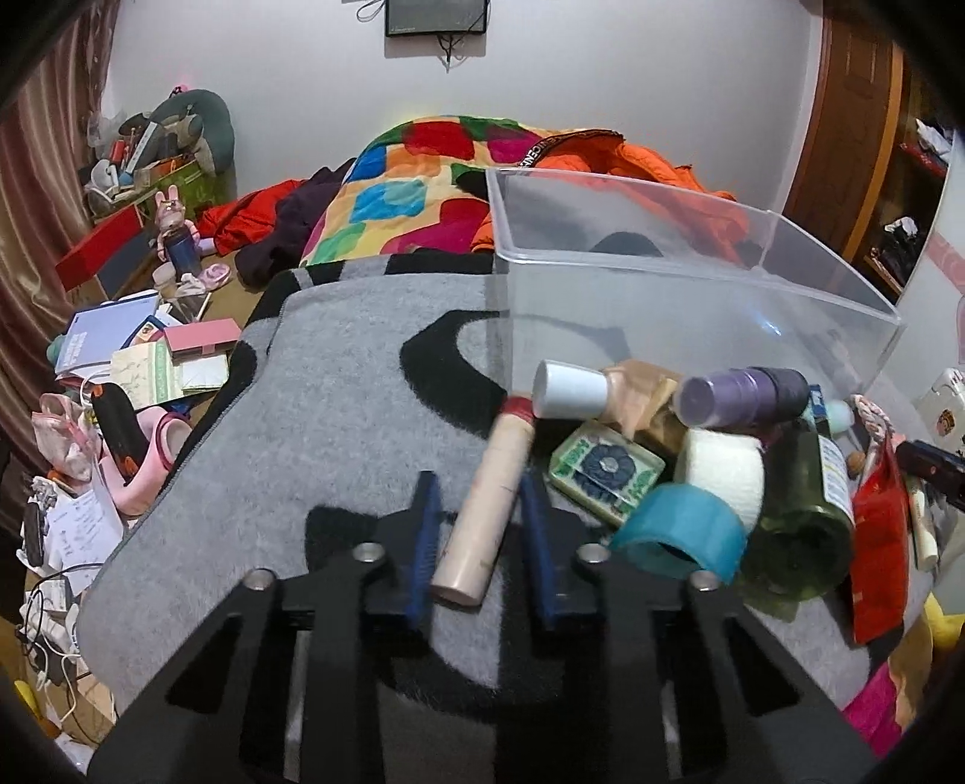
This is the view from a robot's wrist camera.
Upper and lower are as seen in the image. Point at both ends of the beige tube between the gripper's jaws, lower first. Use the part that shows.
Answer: (x=453, y=602) and (x=524, y=398)
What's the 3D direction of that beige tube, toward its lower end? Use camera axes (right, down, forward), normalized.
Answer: [-0.30, 0.67, -0.68]
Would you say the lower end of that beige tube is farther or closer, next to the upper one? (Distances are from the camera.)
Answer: closer
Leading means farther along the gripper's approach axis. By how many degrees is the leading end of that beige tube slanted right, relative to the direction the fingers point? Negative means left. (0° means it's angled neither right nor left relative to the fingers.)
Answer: 20
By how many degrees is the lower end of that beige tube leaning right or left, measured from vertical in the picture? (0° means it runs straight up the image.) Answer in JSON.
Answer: {"direction": "left", "degrees": 19}
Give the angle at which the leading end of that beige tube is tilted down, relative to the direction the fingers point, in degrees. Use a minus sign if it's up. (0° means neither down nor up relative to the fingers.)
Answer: -29
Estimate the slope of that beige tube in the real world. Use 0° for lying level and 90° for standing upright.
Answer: 1 degree
